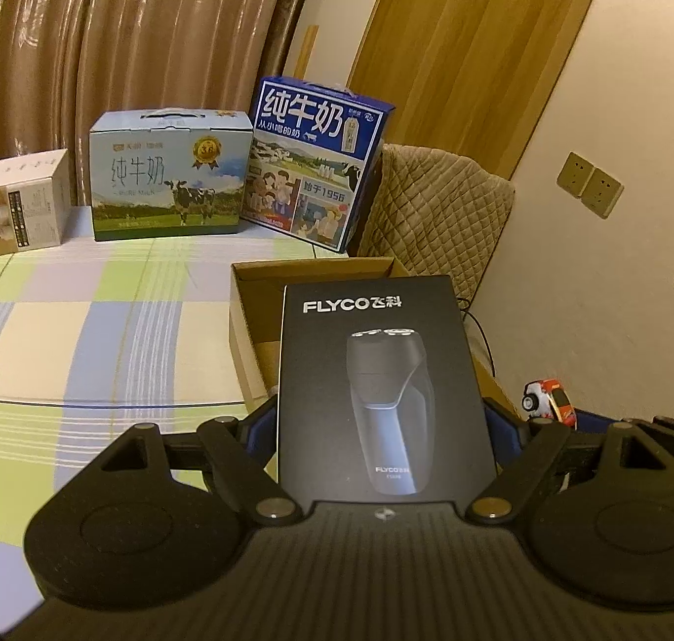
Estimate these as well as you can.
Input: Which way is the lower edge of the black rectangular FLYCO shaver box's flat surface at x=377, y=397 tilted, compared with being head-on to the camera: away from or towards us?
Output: Towards
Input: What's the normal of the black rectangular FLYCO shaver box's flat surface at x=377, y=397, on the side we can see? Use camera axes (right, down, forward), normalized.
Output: (-0.10, -0.56, -0.82)
